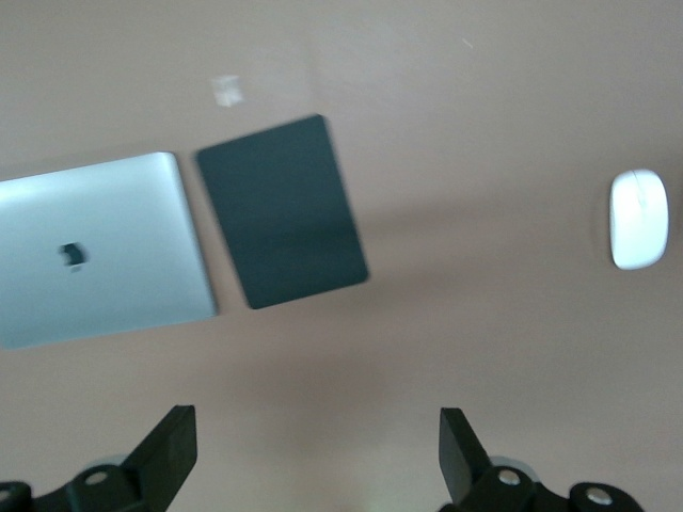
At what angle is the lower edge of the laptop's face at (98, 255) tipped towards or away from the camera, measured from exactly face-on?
Away by 19°
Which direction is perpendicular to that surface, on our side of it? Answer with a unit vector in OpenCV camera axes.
x=-0.04, y=0.28, z=-0.96
